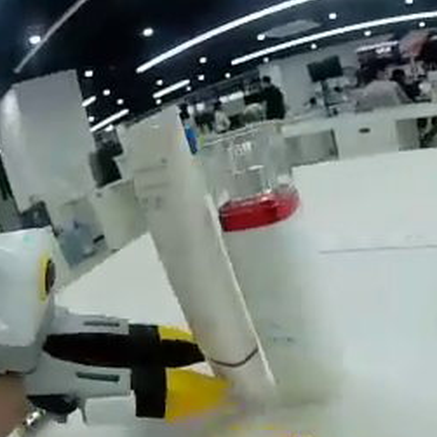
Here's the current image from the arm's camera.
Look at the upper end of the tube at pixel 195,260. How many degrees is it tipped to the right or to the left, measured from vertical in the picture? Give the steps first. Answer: Ends: upper 150,114; lower 251,403
Result: left by 19 degrees
